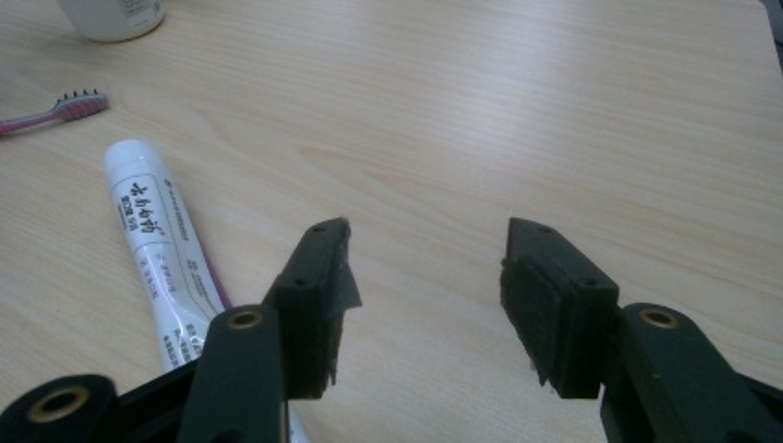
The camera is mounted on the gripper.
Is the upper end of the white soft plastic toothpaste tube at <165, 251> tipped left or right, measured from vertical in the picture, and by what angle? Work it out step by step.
Ends: upper <126, 140>; lower <204, 356>
Result: 20° left

